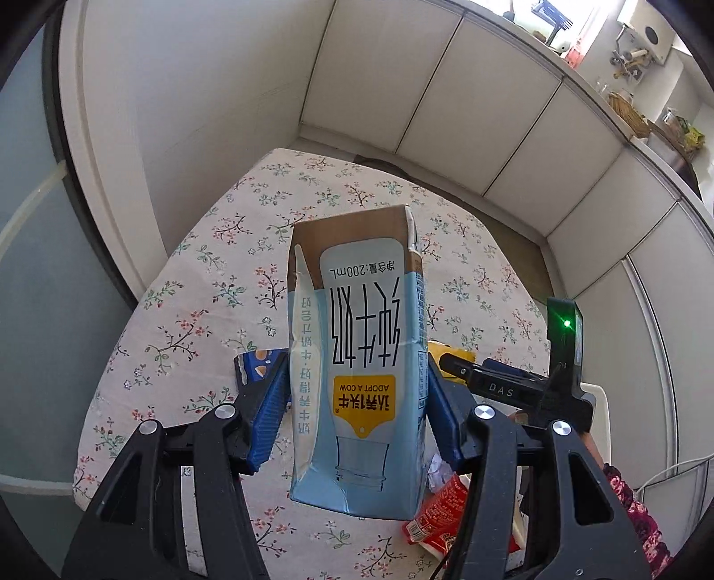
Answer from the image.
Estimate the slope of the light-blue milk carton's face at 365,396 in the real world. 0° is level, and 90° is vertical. 43°
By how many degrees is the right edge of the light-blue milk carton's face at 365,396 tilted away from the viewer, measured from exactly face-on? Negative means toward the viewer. -20
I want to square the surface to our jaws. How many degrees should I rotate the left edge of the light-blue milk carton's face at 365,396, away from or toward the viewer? turn it toward the viewer by 22°
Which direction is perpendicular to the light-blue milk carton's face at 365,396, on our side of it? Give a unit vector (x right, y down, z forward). x=-0.37, y=-0.26, z=-0.89
